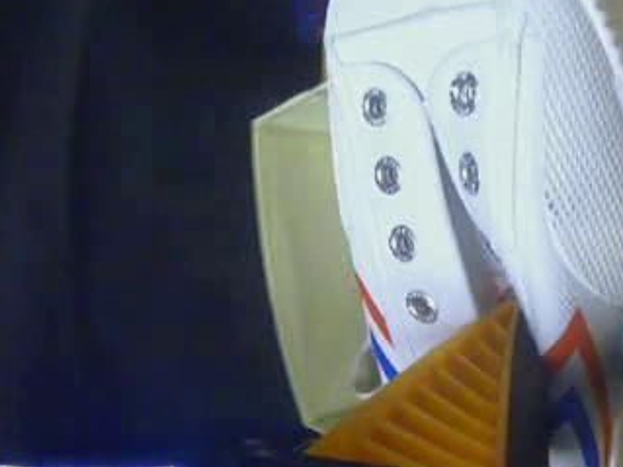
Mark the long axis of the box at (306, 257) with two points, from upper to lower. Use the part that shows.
(288, 85) and (346, 426)

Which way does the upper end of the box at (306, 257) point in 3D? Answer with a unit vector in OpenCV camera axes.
x=-0.10, y=-0.99, z=0.01

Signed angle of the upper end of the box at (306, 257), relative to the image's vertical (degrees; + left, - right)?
10

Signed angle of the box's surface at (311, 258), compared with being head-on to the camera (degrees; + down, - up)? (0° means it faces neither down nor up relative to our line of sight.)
-2

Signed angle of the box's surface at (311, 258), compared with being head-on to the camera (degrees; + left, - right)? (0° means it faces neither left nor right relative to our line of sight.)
-29

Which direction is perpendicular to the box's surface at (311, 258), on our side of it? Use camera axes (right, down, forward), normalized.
x=0.49, y=-0.06, z=-0.87

